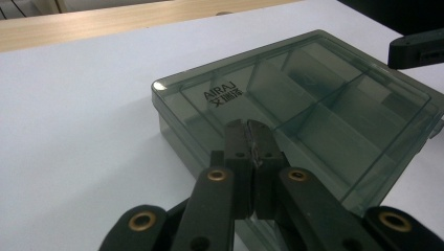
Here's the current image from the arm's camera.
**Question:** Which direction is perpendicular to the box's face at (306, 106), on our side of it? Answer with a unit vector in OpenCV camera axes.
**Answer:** x=0.17, y=-0.65, z=-0.74

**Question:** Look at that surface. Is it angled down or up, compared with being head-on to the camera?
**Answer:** Up.

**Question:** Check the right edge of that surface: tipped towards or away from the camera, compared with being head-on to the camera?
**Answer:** Away.

